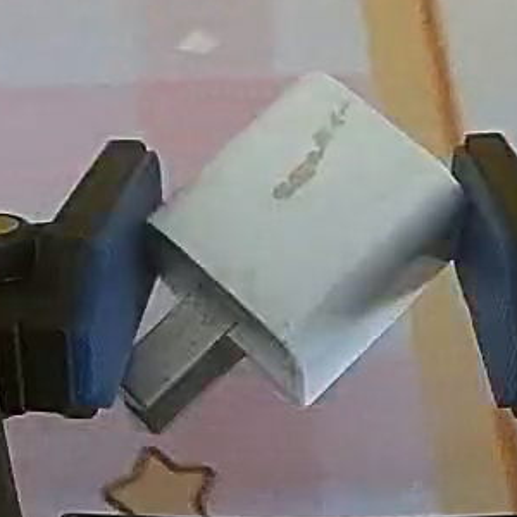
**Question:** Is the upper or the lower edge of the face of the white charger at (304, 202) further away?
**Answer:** Upper.

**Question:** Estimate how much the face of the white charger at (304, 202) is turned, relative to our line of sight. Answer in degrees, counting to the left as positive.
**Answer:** 3

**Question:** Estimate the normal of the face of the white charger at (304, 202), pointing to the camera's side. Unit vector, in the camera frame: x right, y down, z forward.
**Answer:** x=-0.08, y=-0.38, z=-0.92

